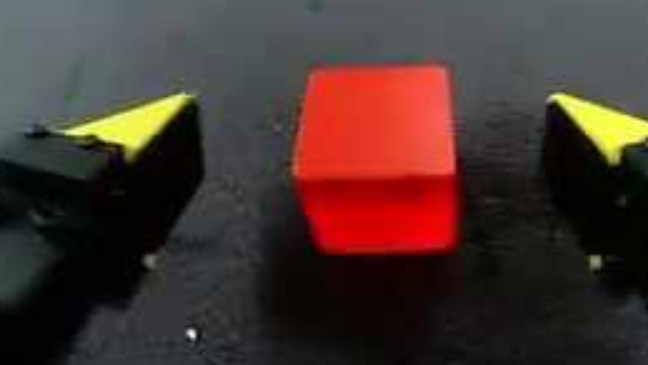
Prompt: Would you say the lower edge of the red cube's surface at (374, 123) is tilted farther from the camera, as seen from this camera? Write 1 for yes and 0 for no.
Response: 0

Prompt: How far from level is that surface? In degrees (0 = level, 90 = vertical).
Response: 2 degrees.

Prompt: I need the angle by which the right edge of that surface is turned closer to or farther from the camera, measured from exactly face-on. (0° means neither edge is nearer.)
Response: 5 degrees closer to the camera.

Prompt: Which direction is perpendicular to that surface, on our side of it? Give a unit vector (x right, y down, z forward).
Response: x=-0.12, y=-0.60, z=-0.79

